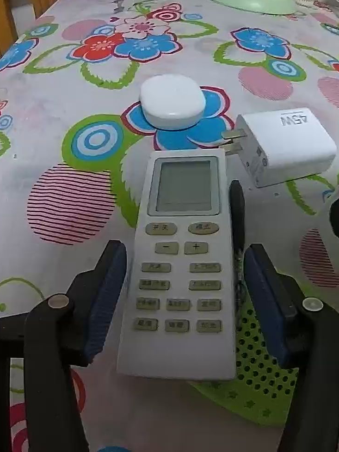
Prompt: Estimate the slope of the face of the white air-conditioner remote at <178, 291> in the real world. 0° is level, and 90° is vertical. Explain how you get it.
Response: Normal (right, down, forward): (-0.14, -0.49, -0.86)
Up: (0.01, -0.46, -0.89)
Result: 9 degrees

